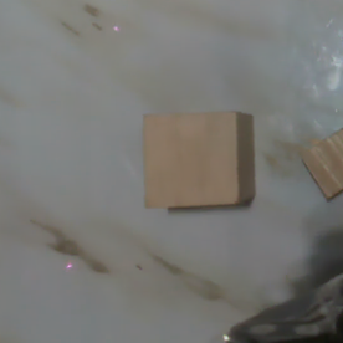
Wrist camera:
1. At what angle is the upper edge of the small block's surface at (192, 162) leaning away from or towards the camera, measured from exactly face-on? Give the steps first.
Normal (right, down, forward): [-0.32, 0.03, -0.95]
Result: 1 deg towards.
